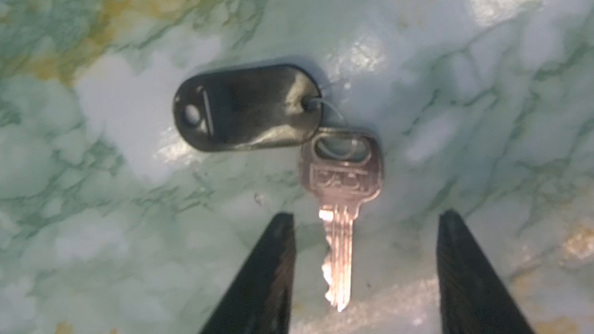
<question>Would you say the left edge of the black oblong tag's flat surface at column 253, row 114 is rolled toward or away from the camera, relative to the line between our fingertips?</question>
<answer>away</answer>
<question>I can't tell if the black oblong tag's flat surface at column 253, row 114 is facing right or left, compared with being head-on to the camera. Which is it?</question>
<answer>left</answer>
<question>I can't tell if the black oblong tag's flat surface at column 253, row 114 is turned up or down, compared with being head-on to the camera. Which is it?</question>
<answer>down</answer>
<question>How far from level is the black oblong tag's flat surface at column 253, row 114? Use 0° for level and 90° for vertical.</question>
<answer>7 degrees</answer>
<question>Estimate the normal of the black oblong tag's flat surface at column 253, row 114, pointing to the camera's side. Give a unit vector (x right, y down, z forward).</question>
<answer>[-0.32, 0.54, -0.78]</answer>
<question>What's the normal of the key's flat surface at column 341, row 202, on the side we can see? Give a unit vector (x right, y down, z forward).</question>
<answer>[-0.32, 0.46, -0.83]</answer>
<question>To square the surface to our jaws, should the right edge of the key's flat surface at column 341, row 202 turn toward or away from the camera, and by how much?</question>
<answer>turn it 11 degrees away from the camera</answer>
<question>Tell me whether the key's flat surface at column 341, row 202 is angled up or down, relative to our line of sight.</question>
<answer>down</answer>
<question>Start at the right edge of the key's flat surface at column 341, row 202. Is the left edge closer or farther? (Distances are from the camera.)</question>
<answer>farther</answer>
